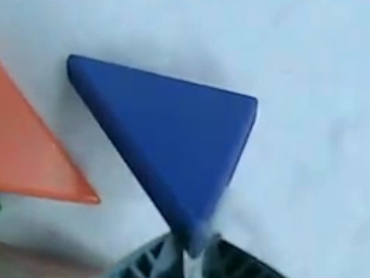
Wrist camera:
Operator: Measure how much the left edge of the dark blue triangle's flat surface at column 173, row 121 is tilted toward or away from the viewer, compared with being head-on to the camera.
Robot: 9° toward
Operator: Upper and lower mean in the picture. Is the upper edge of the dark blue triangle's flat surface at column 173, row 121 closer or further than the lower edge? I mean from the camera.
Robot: further
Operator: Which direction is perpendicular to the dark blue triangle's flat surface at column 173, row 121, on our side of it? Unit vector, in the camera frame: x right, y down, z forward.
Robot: x=0.12, y=-0.66, z=-0.74
